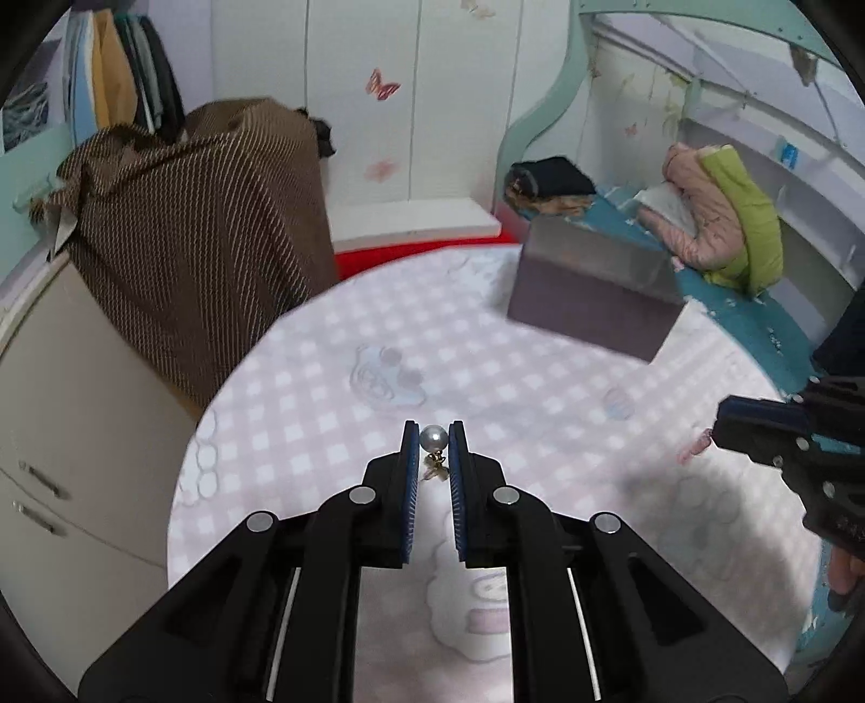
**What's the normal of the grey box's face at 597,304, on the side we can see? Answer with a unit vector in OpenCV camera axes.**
x=-0.35, y=0.67, z=-0.65

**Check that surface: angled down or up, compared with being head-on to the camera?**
Down.

